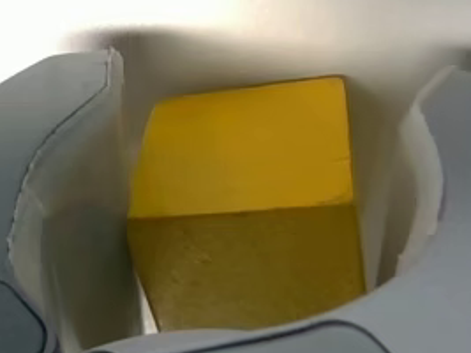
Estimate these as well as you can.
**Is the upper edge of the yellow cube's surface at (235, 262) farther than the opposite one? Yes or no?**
No.

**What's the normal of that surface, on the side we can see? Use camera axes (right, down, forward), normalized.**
x=-0.06, y=0.54, z=-0.84

